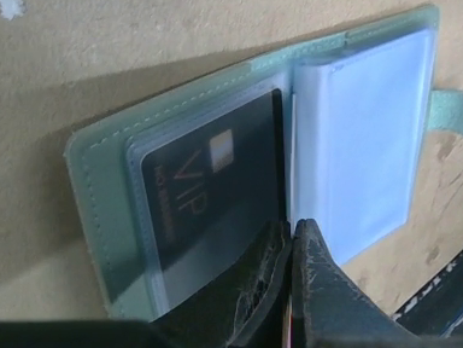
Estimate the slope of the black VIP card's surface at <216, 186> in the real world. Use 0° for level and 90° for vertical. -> 10 degrees
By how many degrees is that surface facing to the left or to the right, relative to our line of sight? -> to the right by 46 degrees
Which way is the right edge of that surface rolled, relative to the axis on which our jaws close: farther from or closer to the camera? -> farther from the camera
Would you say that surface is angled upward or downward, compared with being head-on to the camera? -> downward
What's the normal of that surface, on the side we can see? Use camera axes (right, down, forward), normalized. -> x=0.70, y=0.31, z=-0.65
